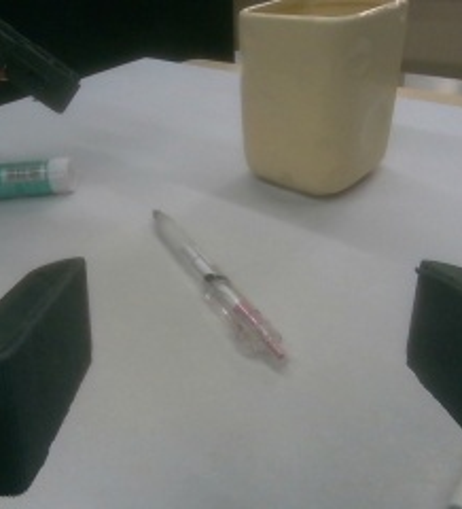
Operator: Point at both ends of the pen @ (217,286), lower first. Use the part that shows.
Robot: (282,361) and (153,213)
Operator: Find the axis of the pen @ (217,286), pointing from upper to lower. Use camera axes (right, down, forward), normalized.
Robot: x=0.51, y=0.51, z=-0.69
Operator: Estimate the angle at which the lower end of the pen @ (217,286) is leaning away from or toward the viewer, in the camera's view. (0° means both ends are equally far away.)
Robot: 45 degrees toward the viewer.
